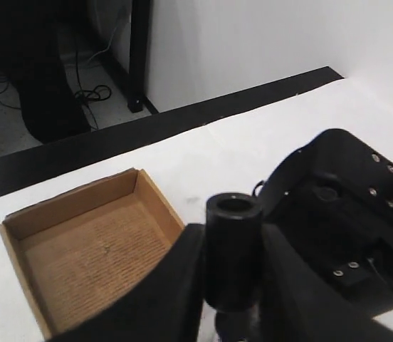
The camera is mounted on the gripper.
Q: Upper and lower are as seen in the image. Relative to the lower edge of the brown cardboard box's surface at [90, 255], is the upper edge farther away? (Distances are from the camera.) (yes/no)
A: yes
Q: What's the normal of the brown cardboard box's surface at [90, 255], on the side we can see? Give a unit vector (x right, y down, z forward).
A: x=0.14, y=-0.65, z=-0.75
